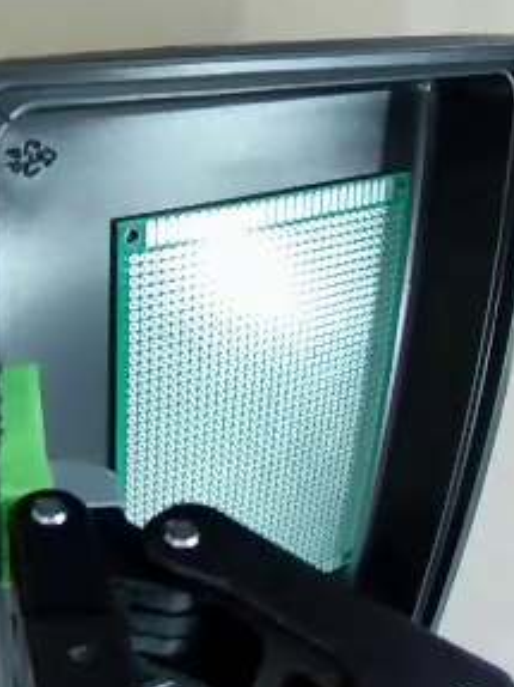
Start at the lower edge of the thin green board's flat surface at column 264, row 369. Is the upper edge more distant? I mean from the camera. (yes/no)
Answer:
No.
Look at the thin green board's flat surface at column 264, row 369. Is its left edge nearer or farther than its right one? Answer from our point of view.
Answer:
Nearer.
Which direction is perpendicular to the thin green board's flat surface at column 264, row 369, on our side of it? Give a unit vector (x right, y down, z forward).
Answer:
[0.52, 0.41, -0.75]
